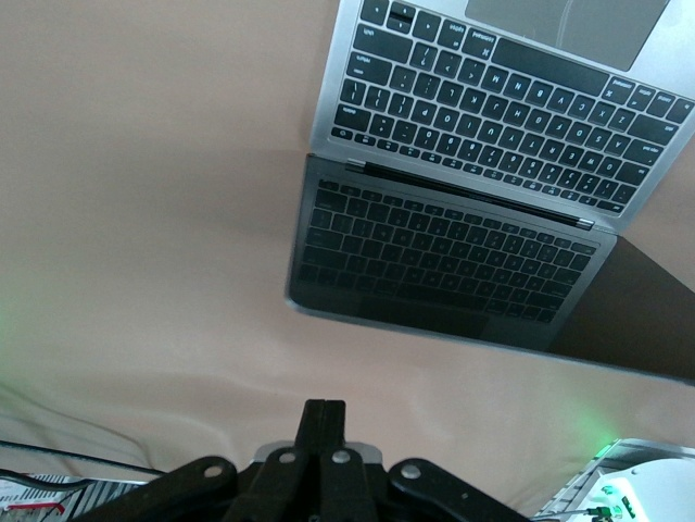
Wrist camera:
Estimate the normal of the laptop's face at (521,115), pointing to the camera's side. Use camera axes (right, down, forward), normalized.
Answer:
x=0.04, y=0.55, z=-0.84
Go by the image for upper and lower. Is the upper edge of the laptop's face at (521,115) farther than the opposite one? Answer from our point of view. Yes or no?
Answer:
no
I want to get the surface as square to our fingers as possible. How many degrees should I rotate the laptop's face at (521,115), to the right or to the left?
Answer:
turn it left by 2 degrees
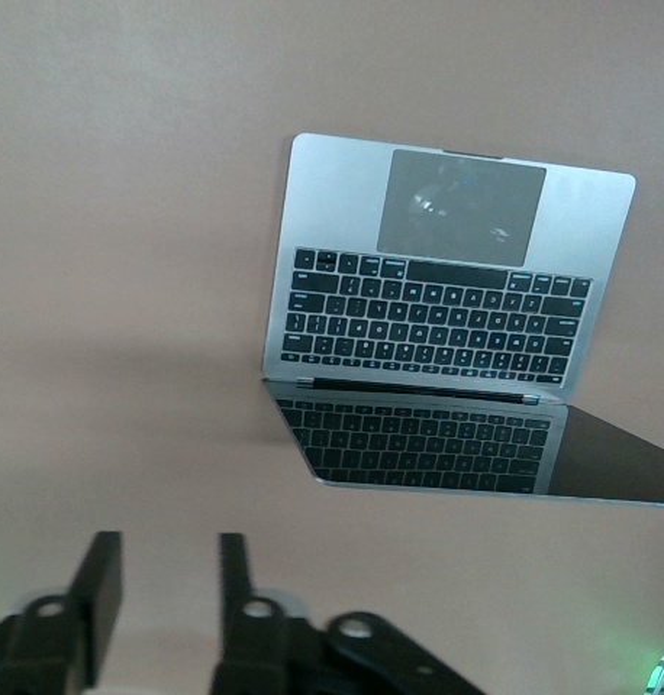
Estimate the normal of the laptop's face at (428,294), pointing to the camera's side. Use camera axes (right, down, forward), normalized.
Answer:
x=0.28, y=0.26, z=-0.92
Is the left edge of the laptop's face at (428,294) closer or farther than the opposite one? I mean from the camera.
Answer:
closer
